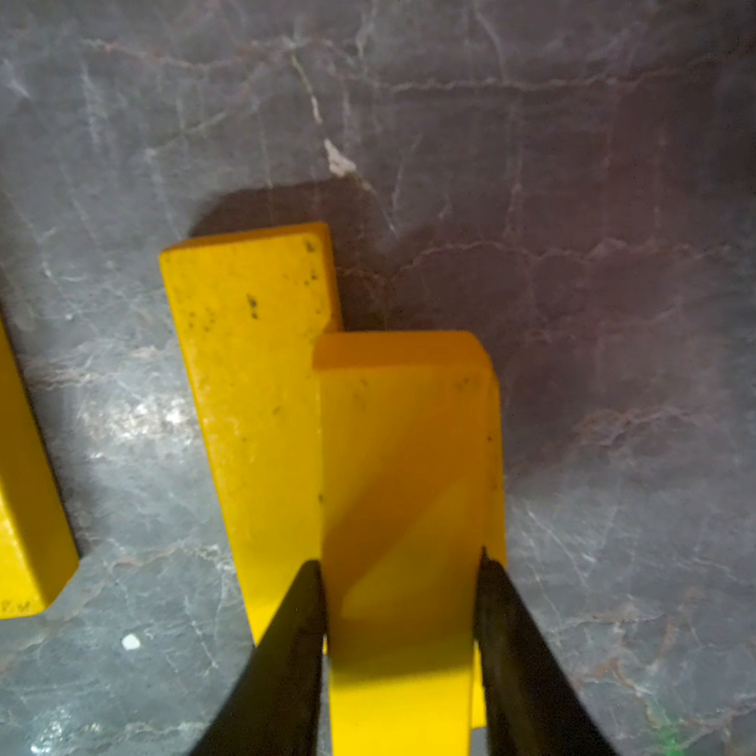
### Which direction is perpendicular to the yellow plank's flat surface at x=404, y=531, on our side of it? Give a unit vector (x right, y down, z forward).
x=0.05, y=0.34, z=-0.94

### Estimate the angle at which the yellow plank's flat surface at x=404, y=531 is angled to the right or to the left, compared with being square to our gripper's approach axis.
Right by 6 deg.

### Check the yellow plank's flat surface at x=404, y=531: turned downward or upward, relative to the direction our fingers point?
Up.

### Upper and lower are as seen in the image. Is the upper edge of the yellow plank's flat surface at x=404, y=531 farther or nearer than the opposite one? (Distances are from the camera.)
Nearer.

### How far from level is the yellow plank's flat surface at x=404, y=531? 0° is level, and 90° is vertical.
3 deg.

